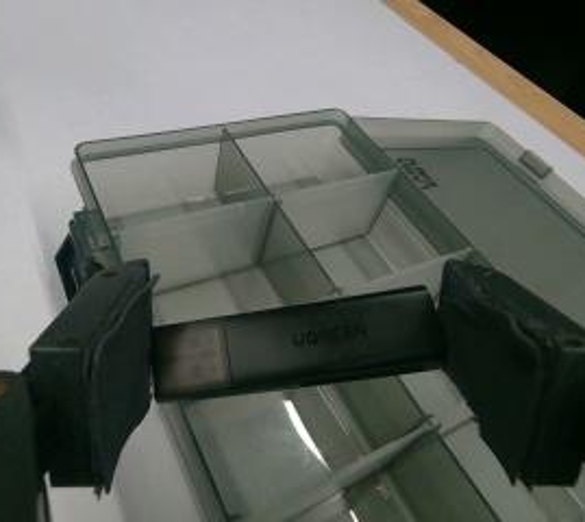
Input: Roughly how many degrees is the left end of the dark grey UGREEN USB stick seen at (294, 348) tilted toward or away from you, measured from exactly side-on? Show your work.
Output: Ends: left (153, 373); right (440, 323)
Axis, right to left (right, down, forward): x=-0.98, y=0.17, z=-0.09
Result: toward me by 4 deg
